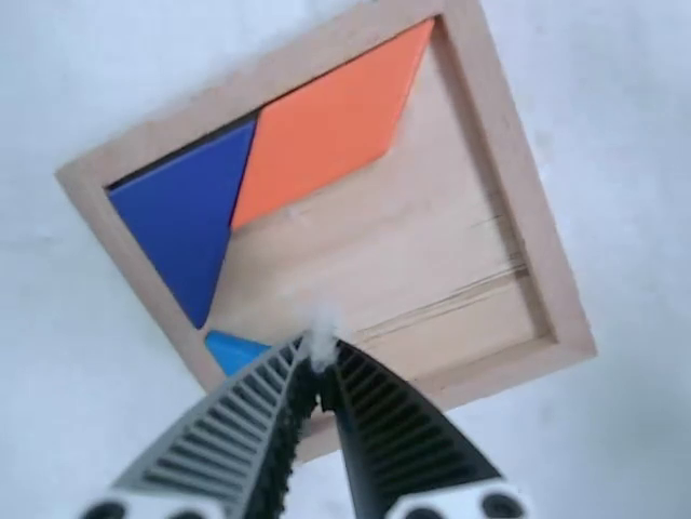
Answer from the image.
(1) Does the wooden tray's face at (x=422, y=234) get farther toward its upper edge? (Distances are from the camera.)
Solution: No.
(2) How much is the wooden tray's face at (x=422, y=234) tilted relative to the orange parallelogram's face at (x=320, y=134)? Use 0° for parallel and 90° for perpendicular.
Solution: 3 degrees.
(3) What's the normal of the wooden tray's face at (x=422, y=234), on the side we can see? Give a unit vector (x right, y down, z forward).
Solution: [0.00, 0.43, -0.90]
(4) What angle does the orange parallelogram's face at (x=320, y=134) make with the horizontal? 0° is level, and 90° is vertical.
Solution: 2 degrees.
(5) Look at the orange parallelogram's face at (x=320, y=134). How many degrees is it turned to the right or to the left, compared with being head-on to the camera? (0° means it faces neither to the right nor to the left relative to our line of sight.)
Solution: 0 degrees.
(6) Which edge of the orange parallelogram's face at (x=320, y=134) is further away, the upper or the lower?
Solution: The lower edge.
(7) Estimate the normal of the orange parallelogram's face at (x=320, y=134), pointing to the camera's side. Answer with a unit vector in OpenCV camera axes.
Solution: [0.04, 0.43, -0.90]
